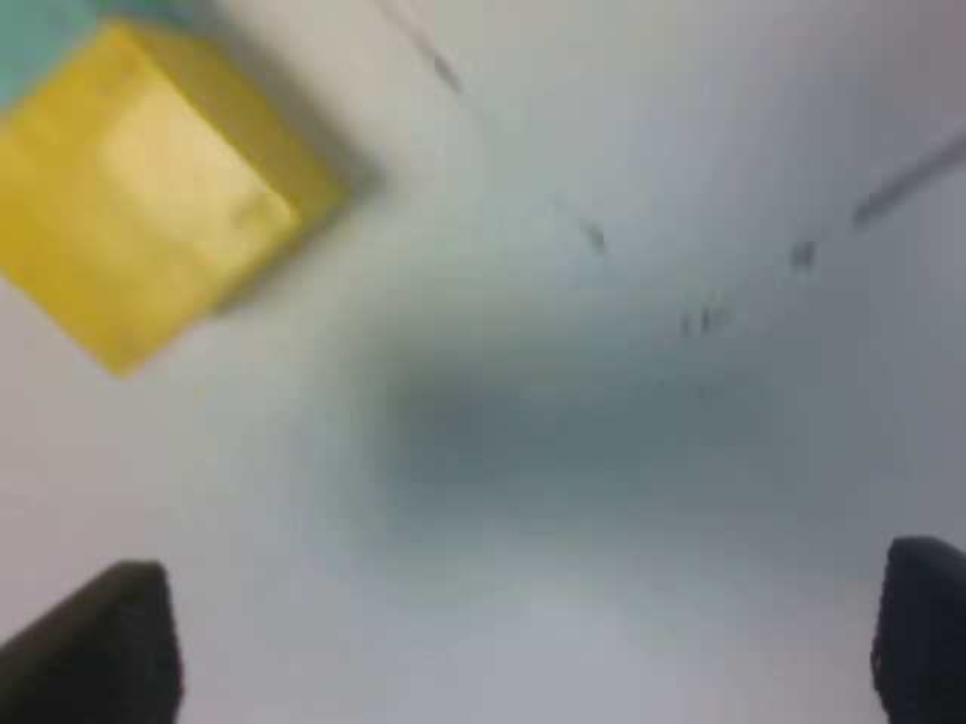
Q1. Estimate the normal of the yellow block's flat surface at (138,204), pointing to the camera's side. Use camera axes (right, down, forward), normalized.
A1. x=0.04, y=0.27, z=-0.96

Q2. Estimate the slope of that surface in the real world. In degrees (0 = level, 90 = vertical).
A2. 3 degrees

